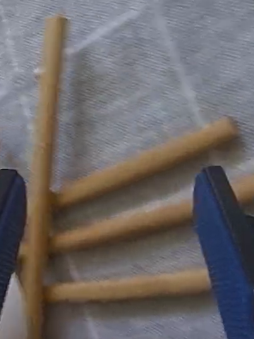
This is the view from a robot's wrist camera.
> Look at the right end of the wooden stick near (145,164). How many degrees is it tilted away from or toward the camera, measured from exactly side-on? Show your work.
Ends: right (236,124); left (52,200)
Axis, left to right (right, down, forward): (0.81, -0.33, -0.48)
Result: 27° toward
